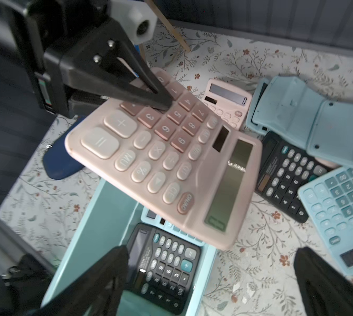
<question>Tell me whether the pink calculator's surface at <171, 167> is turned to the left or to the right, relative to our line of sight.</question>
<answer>To the right.</answer>
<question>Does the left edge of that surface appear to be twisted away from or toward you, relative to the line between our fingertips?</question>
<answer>Toward me.</answer>
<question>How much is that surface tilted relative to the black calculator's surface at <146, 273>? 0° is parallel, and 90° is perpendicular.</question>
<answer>32 degrees.</answer>
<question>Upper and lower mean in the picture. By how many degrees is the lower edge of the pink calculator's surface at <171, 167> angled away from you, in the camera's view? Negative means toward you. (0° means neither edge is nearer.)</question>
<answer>-19</answer>
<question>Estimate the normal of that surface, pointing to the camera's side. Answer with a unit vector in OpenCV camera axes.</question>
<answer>(0.27, -0.36, -0.89)</answer>
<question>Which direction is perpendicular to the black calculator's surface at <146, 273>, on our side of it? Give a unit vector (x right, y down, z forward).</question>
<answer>(-0.27, -0.26, -0.93)</answer>
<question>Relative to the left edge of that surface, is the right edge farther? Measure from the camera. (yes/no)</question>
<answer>No.</answer>
